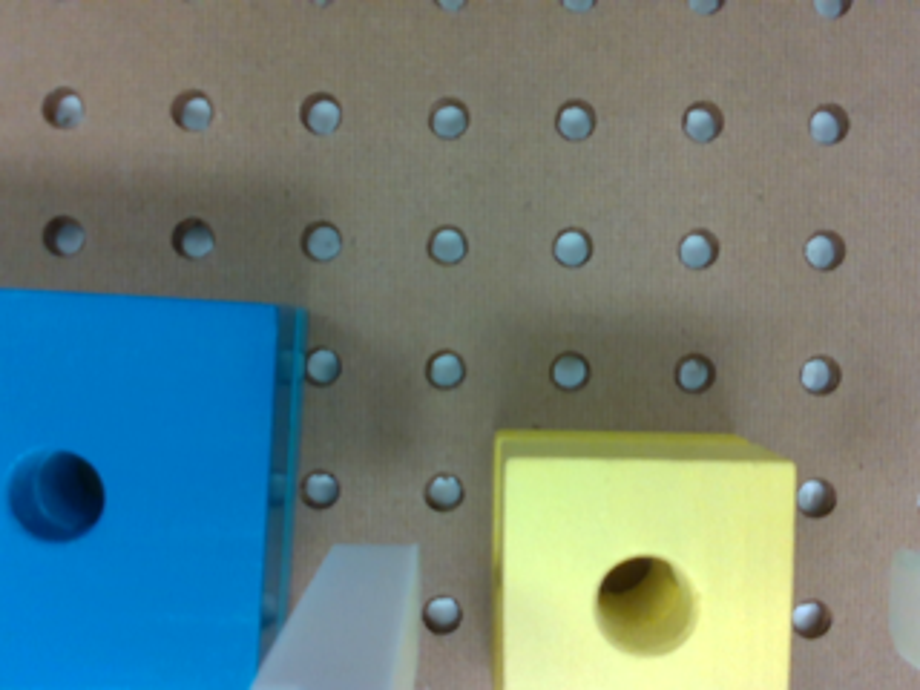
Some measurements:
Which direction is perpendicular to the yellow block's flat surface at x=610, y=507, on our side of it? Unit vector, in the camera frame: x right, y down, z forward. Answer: x=0.03, y=0.05, z=-1.00
